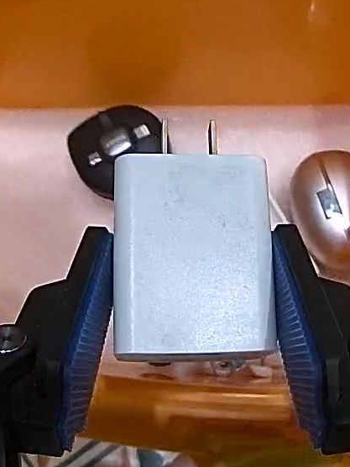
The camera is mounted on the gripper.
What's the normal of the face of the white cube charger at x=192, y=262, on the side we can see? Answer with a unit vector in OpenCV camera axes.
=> [0.00, -0.10, -1.00]
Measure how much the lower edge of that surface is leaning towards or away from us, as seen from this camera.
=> Towards us by 2 degrees.
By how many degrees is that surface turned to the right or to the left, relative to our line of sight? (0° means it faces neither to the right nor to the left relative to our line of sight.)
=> To the right by 2 degrees.
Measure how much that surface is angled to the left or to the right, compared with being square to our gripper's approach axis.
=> To the right by 2 degrees.
